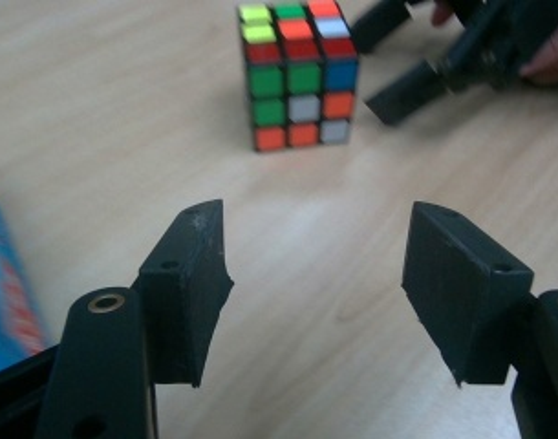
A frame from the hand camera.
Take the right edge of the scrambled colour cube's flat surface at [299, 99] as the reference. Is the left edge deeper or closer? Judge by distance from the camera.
closer
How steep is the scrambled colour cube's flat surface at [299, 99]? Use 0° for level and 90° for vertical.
88 degrees
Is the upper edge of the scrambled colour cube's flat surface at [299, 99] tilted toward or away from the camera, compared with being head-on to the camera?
toward the camera
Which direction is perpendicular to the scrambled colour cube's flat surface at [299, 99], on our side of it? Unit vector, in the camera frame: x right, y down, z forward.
[0.15, 0.79, -0.60]
